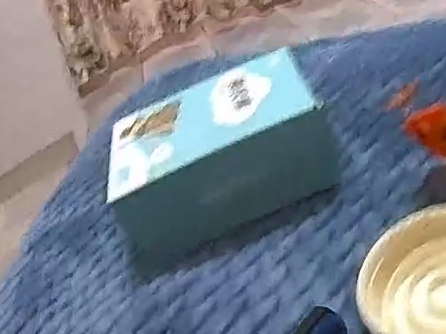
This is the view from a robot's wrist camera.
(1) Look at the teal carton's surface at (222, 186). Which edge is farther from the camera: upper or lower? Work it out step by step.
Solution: Normal (right, down, forward): [0.11, 0.50, -0.86]
Result: lower
